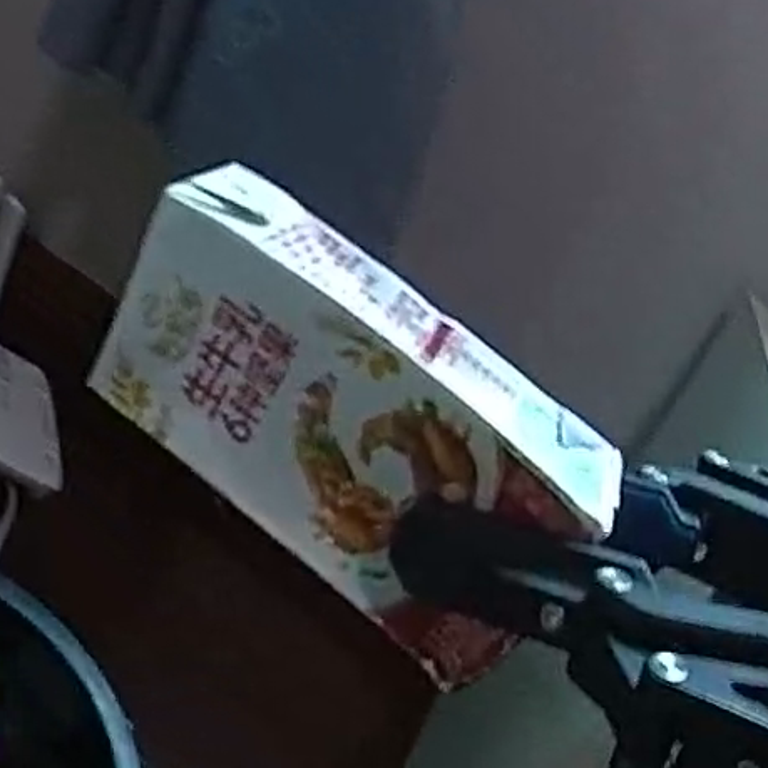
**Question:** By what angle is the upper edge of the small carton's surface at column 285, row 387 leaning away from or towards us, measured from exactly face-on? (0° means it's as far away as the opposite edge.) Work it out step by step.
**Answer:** Normal (right, down, forward): x=-0.25, y=0.30, z=-0.92
Result: 19° towards us

